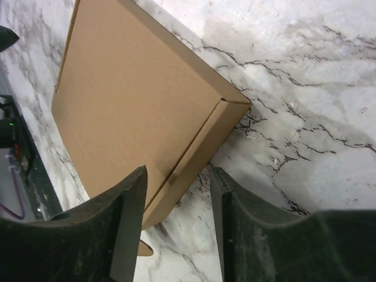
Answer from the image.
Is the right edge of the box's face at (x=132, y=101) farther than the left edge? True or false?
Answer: false
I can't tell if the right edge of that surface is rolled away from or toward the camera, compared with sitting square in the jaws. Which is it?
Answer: toward
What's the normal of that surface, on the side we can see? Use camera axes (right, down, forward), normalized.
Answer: (-0.64, 0.05, -0.77)
